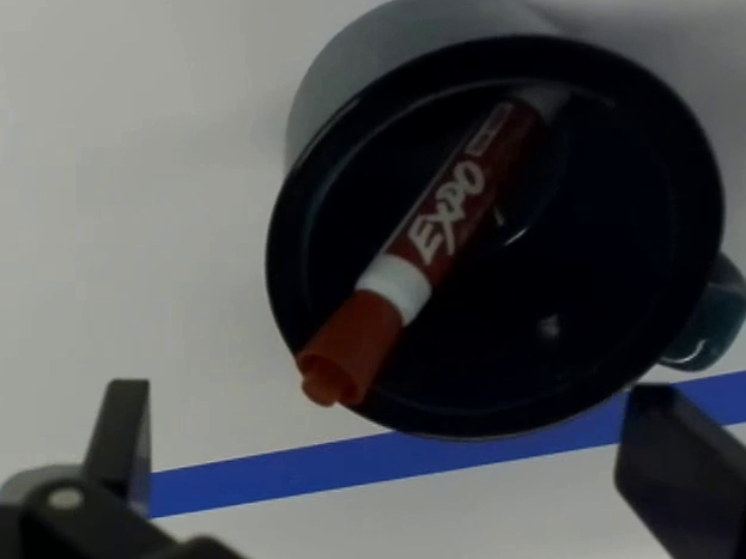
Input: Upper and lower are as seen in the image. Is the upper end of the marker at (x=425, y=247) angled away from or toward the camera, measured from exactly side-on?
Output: Away from the camera
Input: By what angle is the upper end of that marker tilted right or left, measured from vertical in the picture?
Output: Right by 36°
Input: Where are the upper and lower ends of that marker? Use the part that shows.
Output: (x=548, y=79) and (x=313, y=401)
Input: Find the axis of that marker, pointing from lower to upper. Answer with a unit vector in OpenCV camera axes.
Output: x=0.49, y=-0.66, z=0.58
